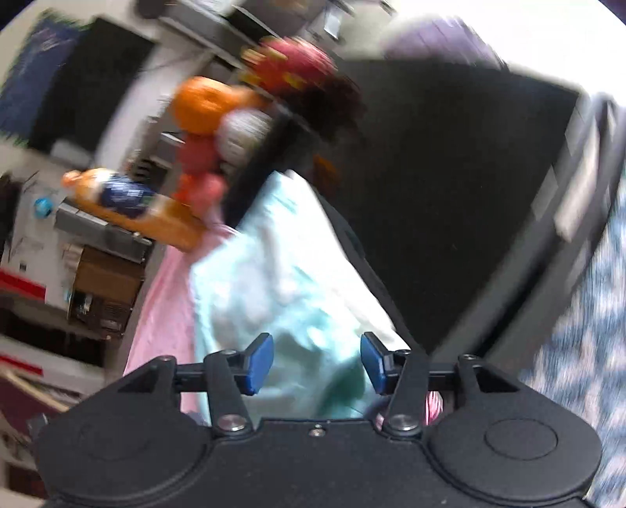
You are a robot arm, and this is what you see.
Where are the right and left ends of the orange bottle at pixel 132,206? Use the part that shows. 203,236 and 63,176
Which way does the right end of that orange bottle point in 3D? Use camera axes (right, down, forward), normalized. (0.72, 0.35, 0.59)
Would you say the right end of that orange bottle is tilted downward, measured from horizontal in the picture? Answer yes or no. Yes
